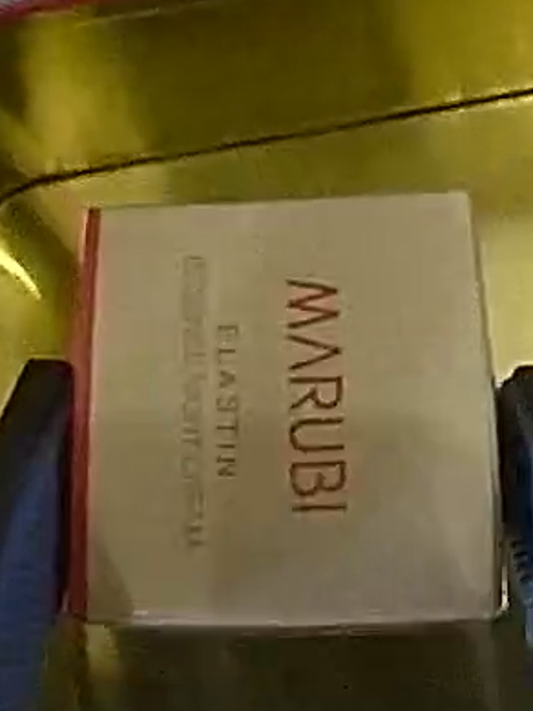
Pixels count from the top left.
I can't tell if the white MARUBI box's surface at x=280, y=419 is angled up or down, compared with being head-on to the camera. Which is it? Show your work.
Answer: Normal (right, down, forward): [-0.07, -0.25, -0.97]
Result: Up
